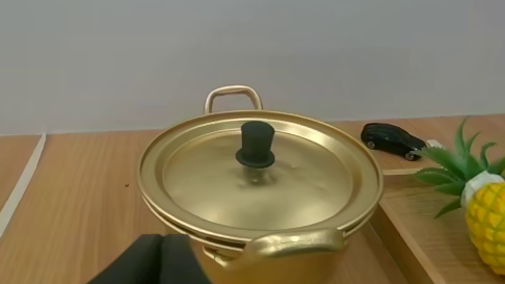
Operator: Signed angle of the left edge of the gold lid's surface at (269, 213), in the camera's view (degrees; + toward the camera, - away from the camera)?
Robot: 6
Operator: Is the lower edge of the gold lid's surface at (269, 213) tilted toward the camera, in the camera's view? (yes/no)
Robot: Yes
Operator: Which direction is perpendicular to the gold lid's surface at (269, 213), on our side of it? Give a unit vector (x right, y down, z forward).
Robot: (0.03, -0.88, -0.48)
